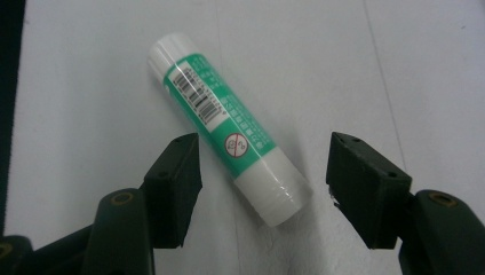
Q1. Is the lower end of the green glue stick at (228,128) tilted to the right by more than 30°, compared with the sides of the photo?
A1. yes

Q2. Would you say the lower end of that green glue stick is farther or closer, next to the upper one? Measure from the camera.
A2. closer

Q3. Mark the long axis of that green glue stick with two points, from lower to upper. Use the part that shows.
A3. (295,213) and (159,40)

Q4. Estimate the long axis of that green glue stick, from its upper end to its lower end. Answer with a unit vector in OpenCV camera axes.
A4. x=0.61, y=0.78, z=-0.12

